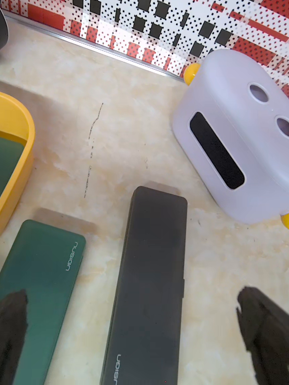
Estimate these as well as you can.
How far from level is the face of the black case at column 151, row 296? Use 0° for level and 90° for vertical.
1°
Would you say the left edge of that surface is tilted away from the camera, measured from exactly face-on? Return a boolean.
false
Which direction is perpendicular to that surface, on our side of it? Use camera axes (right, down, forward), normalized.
[0.26, -0.37, -0.89]
